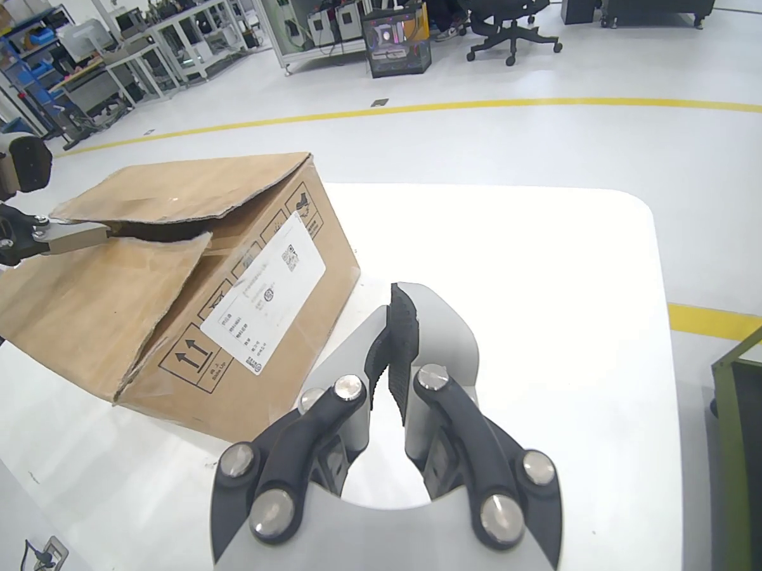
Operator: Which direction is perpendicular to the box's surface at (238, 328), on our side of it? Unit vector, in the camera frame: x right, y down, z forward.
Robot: [0.90, 0.14, -0.42]
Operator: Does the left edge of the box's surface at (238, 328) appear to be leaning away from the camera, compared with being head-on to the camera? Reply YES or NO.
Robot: NO
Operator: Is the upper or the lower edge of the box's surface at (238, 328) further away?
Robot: lower
